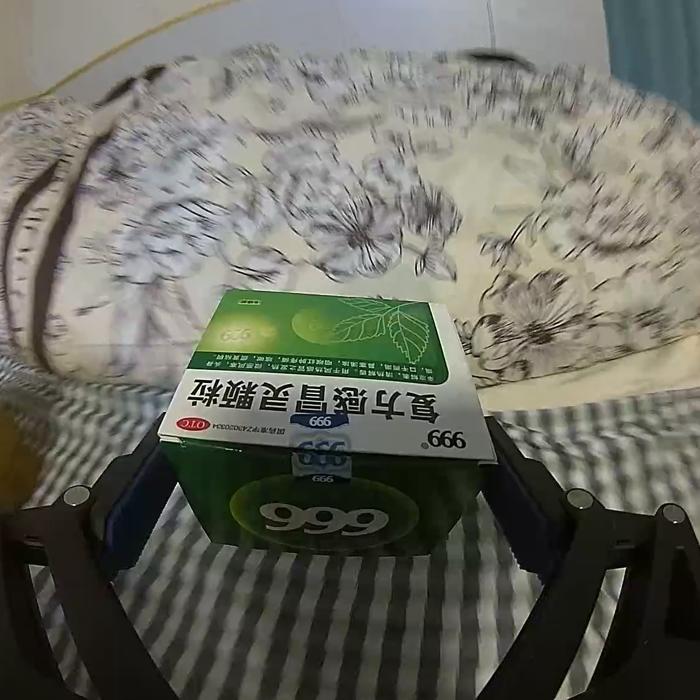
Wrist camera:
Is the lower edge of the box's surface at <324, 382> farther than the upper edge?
No.
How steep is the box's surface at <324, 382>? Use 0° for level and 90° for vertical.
12 degrees.
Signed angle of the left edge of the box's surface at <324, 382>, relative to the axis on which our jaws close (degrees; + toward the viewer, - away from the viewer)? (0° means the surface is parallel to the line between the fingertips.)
3
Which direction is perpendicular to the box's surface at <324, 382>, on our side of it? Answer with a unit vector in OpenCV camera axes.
[0.08, -0.72, -0.68]
